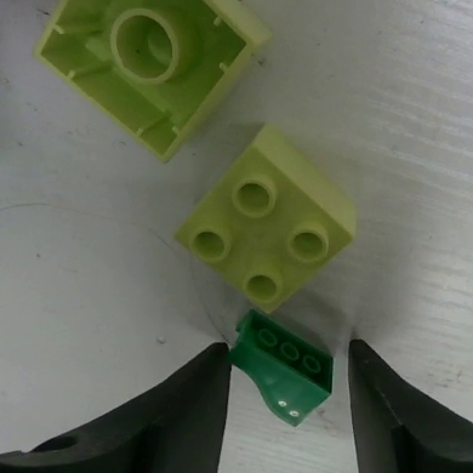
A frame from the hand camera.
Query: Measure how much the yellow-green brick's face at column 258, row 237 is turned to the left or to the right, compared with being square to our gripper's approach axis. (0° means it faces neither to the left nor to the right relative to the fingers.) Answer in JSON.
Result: {"direction": "left", "degrees": 7}
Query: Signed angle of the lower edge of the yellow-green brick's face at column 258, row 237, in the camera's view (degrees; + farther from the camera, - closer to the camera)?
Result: 24
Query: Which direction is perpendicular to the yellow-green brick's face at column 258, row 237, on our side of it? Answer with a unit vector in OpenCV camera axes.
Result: [-0.24, 0.40, -0.89]
